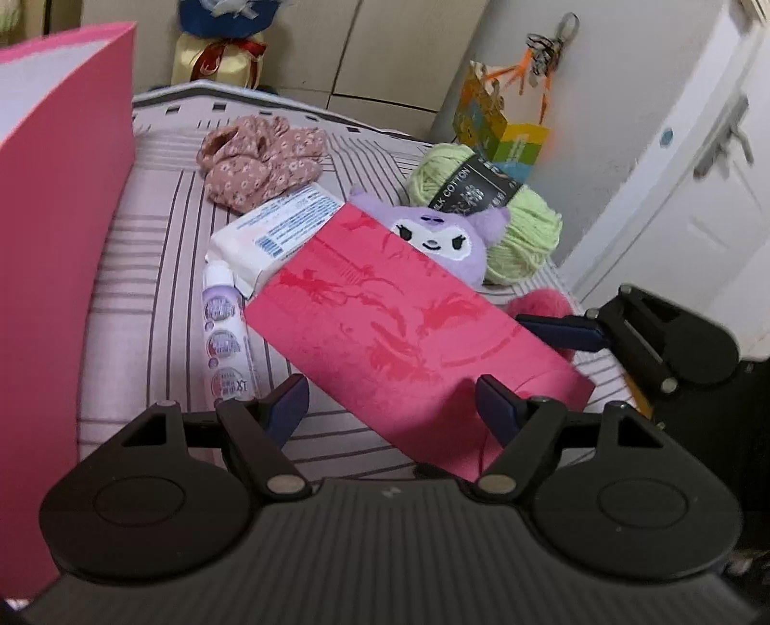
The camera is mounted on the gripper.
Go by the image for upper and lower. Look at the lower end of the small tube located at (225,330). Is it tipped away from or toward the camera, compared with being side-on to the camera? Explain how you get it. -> Ends: lower (236,402); upper (218,257)
Axis, upper to lower (right, down, forward): x=0.33, y=0.83, z=-0.46
Result: Toward
